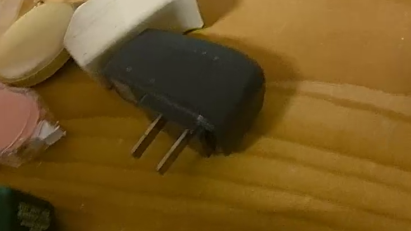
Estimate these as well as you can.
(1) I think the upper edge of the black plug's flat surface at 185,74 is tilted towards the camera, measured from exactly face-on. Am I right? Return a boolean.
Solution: False
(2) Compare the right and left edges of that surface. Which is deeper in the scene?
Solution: Left.
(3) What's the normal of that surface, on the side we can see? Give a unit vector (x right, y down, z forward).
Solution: x=-0.16, y=-0.48, z=-0.86
